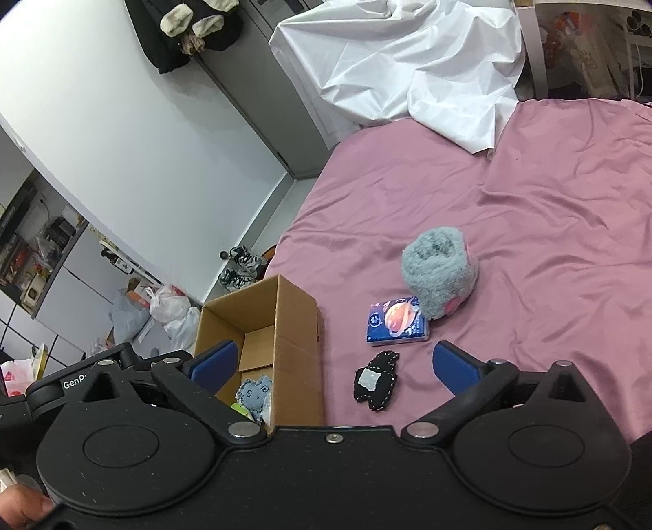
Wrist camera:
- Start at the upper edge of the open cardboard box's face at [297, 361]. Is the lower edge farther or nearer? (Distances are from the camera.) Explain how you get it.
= Normal (right, down, forward): x=0.81, y=-0.39, z=-0.43
Result: nearer
